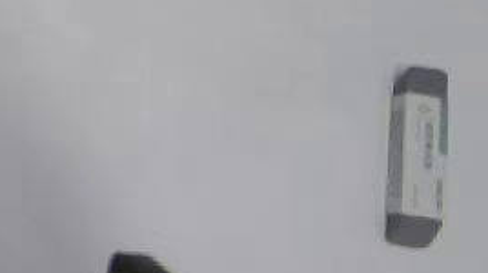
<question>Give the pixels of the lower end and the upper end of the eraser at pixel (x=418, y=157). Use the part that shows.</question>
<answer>(x=412, y=247) and (x=424, y=69)</answer>
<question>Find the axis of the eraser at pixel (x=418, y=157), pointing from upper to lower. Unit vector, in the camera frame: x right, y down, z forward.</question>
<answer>x=-0.10, y=0.98, z=-0.16</answer>
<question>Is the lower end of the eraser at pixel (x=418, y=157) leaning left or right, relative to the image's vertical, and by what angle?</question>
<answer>left by 4°</answer>
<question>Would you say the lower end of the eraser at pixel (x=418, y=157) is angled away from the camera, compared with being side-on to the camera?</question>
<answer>no</answer>
